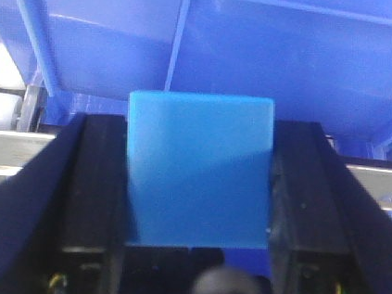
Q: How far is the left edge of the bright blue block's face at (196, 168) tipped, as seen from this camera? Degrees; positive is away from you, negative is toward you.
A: -5
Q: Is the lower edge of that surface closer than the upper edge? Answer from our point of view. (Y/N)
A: N
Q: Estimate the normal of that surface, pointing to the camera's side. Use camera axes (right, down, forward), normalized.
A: x=0.08, y=0.25, z=-0.97
